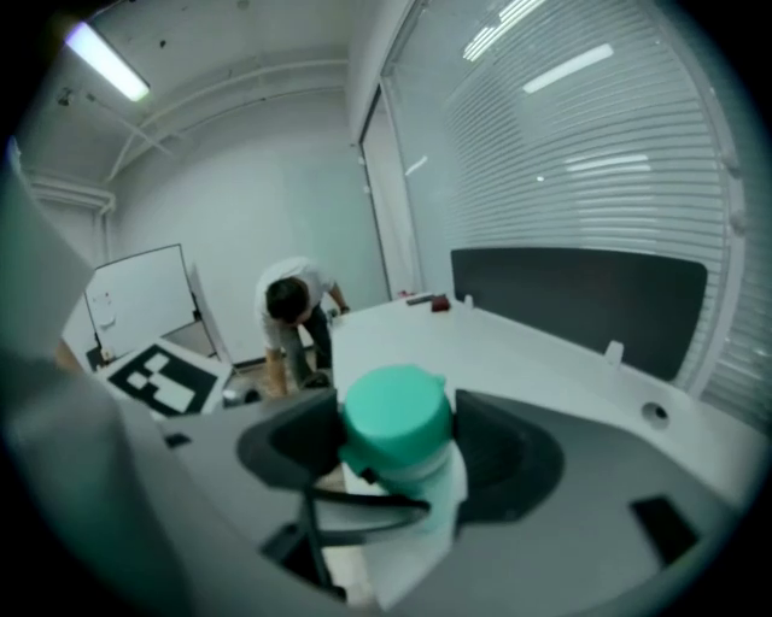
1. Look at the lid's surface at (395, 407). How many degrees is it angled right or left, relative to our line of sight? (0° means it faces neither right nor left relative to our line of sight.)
left by 6°
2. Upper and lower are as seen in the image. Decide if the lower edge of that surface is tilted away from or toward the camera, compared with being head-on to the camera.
toward the camera
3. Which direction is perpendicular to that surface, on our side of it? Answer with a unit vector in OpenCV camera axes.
[-0.11, -0.88, -0.46]
